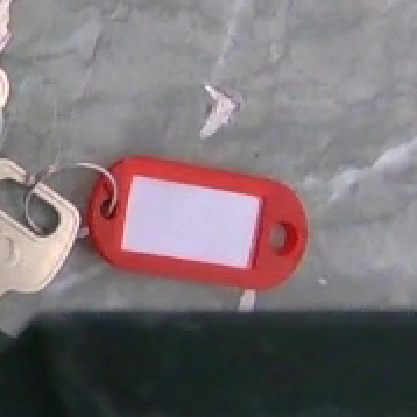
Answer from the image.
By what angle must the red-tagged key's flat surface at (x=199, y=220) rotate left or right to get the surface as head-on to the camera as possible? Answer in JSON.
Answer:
{"turn": "left", "degrees": 39}
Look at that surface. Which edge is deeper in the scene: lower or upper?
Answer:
the lower edge
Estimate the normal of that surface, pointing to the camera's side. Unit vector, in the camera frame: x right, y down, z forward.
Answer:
[0.63, 0.17, -0.76]
